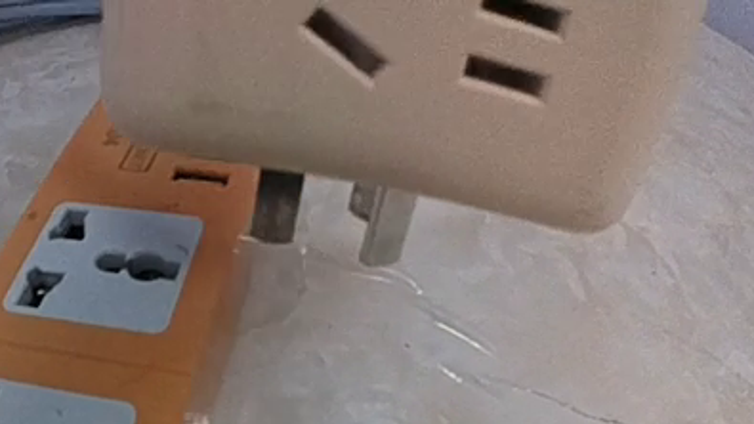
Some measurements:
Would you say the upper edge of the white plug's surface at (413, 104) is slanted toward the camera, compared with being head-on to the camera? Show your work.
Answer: Normal (right, down, forward): (0.03, 0.43, -0.90)
Result: Yes.
